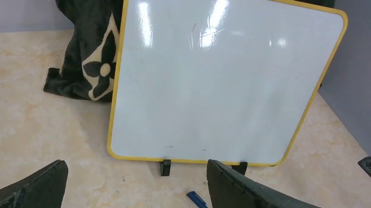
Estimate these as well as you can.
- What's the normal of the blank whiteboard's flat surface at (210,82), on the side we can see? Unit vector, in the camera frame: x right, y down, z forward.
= x=0.32, y=0.32, z=-0.89
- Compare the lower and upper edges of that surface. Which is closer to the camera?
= upper
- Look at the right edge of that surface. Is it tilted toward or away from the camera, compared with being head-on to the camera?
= away
